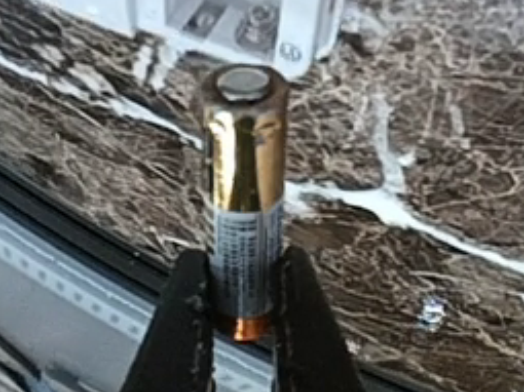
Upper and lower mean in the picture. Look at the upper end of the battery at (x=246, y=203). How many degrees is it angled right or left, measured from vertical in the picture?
2° right
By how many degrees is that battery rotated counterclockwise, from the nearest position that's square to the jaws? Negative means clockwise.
-2
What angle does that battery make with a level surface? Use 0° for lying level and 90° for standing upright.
19°
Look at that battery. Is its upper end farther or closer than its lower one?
closer
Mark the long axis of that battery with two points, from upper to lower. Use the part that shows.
(x=251, y=67) and (x=241, y=339)
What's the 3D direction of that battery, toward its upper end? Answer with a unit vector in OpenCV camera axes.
x=0.04, y=-0.77, z=-0.64
